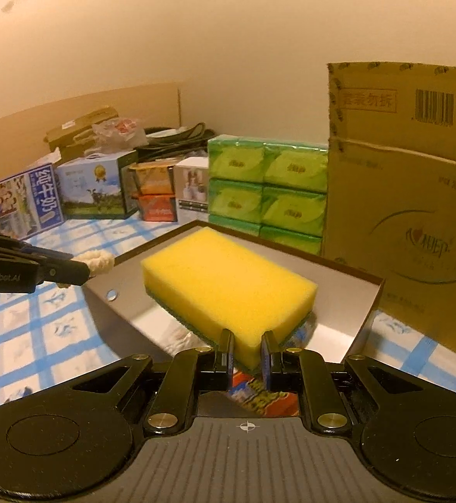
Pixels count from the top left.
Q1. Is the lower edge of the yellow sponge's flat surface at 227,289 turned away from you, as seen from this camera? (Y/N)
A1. N

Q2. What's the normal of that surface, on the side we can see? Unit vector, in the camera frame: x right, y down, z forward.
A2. [-0.01, -0.79, -0.61]

